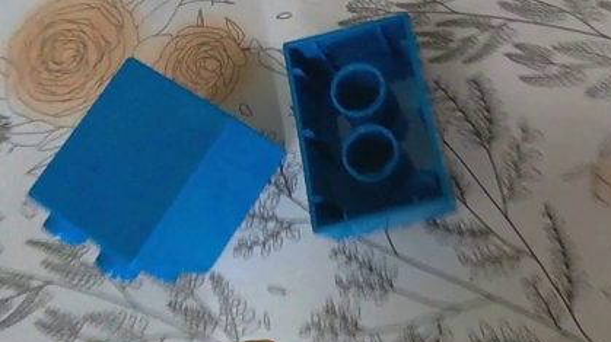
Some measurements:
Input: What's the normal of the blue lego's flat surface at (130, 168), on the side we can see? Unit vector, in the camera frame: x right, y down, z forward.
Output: (-0.33, -0.22, -0.92)
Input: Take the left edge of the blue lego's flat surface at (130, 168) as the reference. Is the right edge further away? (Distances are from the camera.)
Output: no
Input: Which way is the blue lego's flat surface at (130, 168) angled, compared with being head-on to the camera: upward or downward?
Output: up
